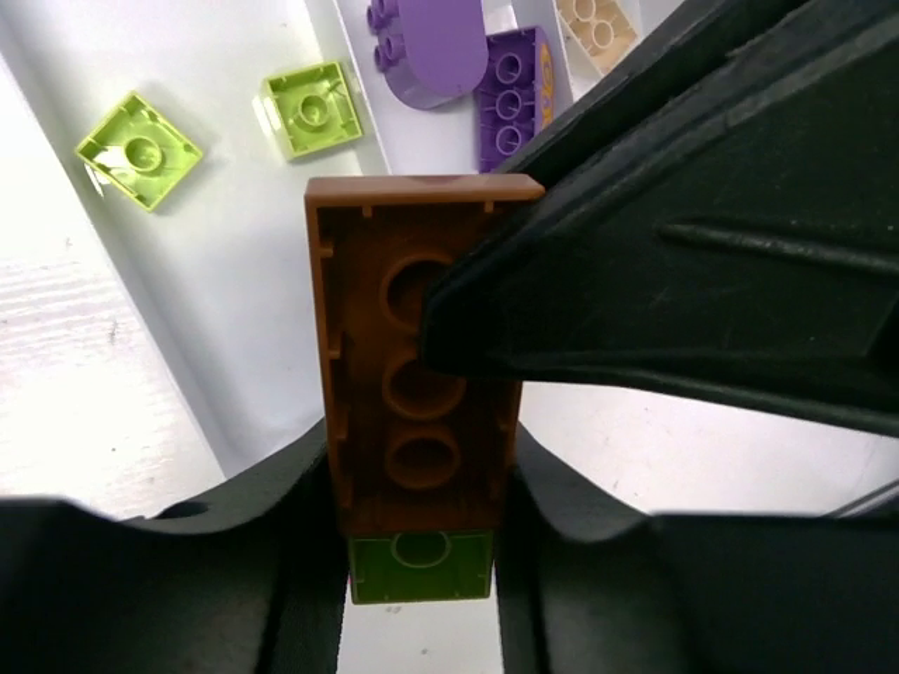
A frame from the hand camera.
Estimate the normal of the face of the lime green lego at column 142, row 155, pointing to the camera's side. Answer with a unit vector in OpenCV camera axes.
[0.50, 0.18, -0.85]
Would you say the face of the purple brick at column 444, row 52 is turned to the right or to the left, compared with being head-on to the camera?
To the right.
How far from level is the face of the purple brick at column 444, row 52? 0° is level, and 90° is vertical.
1°.
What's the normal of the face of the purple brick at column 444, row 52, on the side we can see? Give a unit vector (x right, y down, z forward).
[0.40, 0.19, -0.89]
